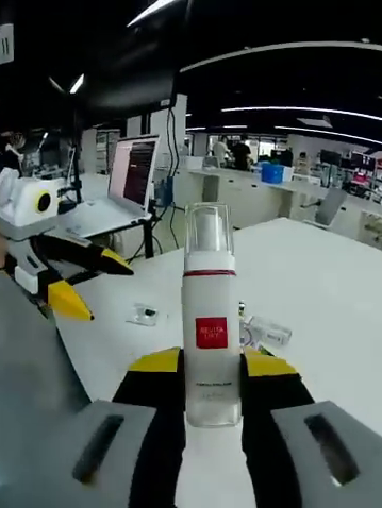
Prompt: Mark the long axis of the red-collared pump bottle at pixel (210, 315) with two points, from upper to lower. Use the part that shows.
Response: (209, 203) and (213, 426)

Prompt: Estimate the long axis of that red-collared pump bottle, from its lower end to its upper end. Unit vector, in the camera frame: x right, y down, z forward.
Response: (0.01, -0.94, 0.33)

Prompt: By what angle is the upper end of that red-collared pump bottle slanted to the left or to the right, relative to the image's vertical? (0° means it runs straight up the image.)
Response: 1° left

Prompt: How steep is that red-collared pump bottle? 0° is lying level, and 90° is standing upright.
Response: 45°

